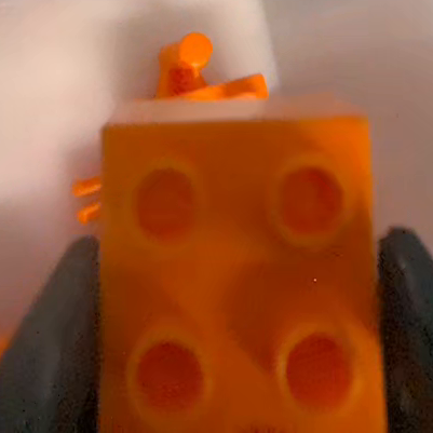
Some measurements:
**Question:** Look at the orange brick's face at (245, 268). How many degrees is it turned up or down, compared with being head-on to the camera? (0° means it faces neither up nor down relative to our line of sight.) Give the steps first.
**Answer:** Normal (right, down, forward): x=-0.02, y=0.28, z=-0.96
Result: 19° down

